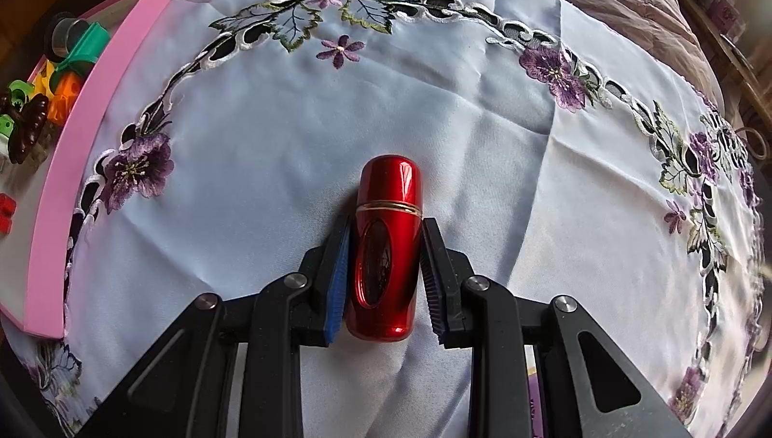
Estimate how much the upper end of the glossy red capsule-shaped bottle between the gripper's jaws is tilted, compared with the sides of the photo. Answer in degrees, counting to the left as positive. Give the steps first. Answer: Ends: upper (394, 155); lower (380, 341)
Result: -4
